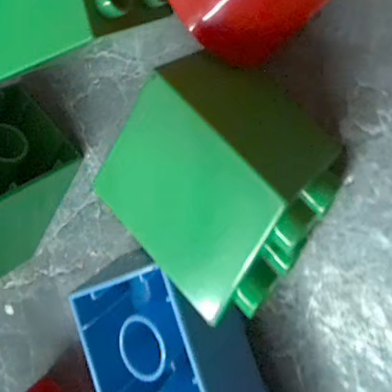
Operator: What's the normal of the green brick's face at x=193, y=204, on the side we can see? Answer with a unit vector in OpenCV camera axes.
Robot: x=-0.54, y=0.29, z=-0.79
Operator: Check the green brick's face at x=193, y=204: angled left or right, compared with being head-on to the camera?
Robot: left
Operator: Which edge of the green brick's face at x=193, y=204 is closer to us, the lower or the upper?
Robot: upper
